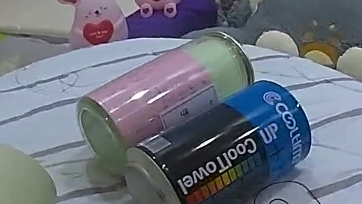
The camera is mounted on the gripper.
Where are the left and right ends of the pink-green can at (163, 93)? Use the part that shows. (84, 137) and (244, 51)
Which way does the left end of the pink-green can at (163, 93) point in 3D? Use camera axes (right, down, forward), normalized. (-0.75, 0.42, -0.51)
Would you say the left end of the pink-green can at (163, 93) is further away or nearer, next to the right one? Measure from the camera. Nearer
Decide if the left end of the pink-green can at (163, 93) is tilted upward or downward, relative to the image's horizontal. Down
